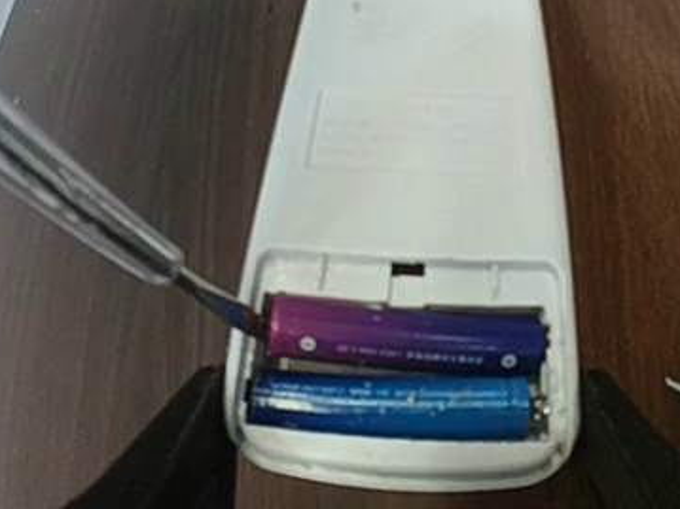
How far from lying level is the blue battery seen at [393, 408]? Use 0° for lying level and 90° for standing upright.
37°

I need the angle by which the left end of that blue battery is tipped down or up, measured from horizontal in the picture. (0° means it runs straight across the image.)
up by 3°

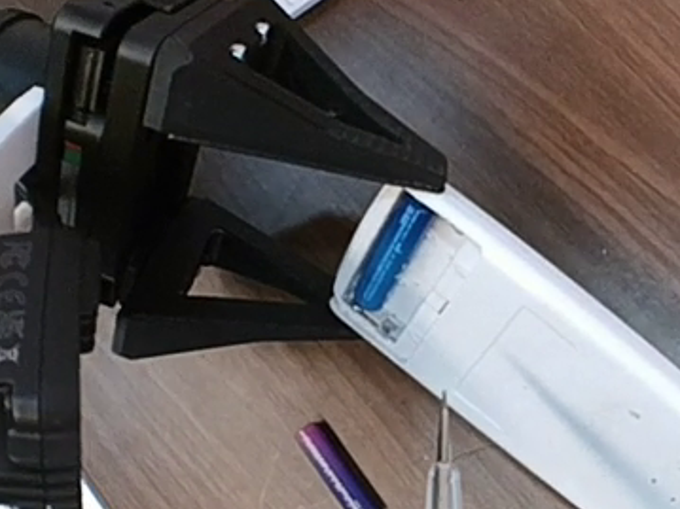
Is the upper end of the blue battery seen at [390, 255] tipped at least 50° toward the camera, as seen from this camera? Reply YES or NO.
NO

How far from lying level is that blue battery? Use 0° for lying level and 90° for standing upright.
38°

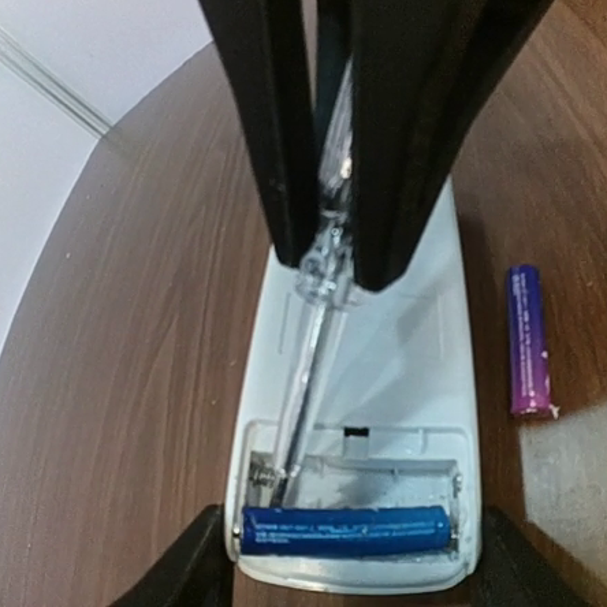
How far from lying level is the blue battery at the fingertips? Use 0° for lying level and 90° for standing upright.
41°

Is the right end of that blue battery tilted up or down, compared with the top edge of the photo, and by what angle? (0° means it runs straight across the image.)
up by 1°

